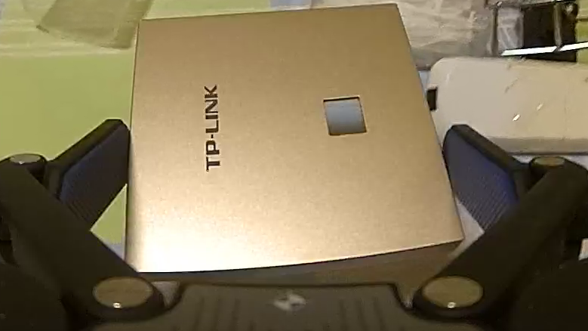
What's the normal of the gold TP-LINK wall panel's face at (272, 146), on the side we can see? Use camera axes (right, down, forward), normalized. [0.01, -0.45, -0.90]
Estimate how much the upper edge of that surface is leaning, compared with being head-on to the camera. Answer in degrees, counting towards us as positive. -28
